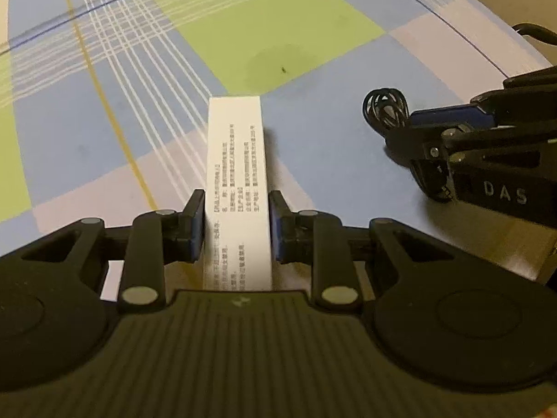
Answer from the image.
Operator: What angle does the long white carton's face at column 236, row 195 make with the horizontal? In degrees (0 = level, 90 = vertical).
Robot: 7°
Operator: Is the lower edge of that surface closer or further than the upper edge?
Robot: Closer
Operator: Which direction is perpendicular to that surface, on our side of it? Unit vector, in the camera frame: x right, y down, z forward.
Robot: [0.08, -0.44, -0.89]
